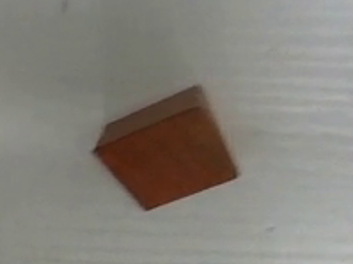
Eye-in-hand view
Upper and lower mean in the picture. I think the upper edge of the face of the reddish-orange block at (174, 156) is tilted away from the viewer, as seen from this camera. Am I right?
No
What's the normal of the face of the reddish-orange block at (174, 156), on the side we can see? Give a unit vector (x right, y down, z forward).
[0.24, 0.77, -0.58]
